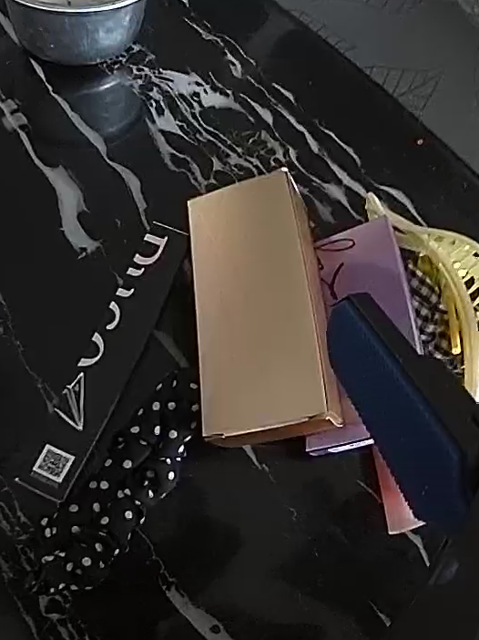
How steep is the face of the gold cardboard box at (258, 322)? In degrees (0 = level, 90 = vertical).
31°
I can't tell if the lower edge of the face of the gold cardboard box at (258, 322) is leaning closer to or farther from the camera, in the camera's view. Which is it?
closer to the camera
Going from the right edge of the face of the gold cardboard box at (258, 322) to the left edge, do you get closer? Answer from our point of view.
no
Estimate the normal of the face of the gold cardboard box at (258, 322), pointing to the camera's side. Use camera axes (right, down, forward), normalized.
[-0.29, -0.29, -0.91]
